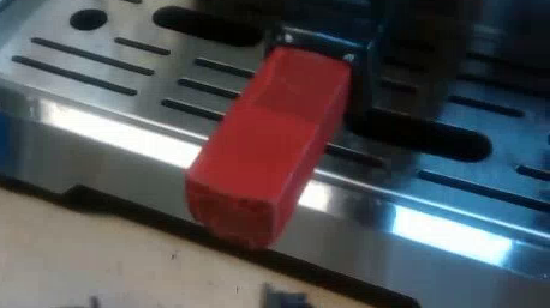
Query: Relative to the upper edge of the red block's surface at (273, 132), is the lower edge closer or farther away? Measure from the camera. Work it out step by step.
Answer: Normal (right, down, forward): (0.05, -0.73, -0.69)
Result: Closer.
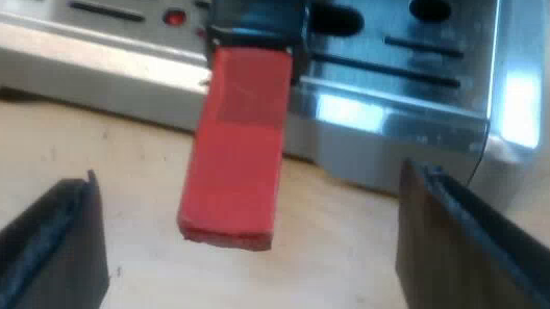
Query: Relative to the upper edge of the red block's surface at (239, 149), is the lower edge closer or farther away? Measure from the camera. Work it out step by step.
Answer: Normal (right, down, forward): (-0.02, -0.49, -0.87)
Result: Closer.
